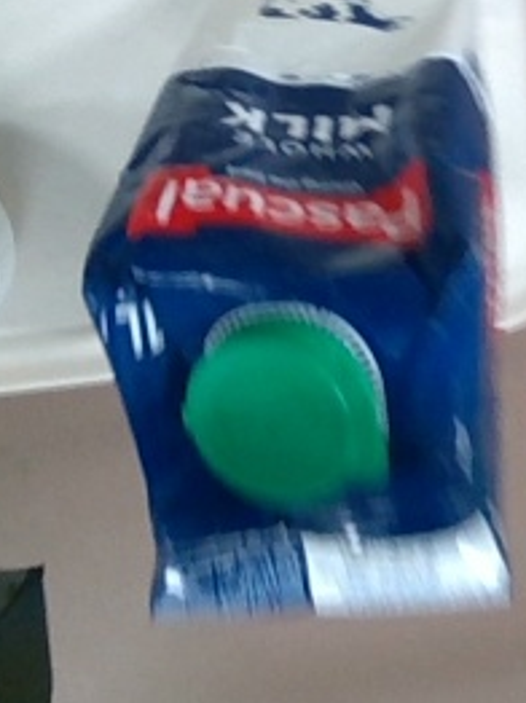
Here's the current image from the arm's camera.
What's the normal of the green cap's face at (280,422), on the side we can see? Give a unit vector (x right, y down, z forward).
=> [-0.17, 0.47, -0.87]
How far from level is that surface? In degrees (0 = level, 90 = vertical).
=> 8 degrees.
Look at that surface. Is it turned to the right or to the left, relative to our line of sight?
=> To the left.
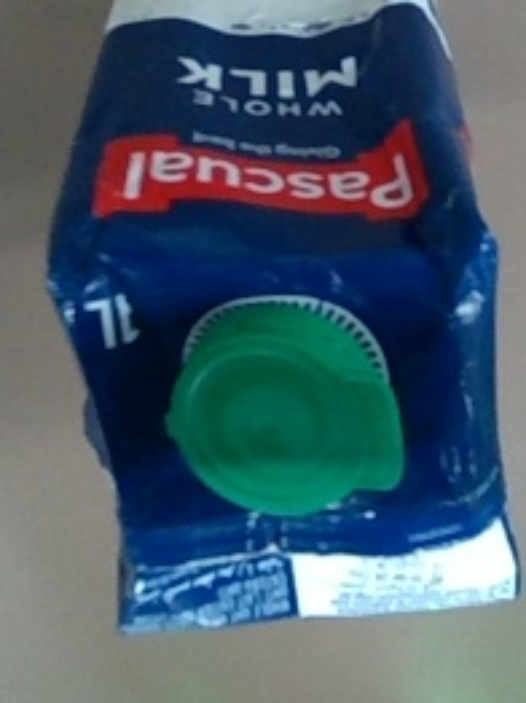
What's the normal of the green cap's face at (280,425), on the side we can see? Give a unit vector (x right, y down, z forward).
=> [-0.13, 0.45, -0.89]
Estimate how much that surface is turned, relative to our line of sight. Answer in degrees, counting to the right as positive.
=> -7
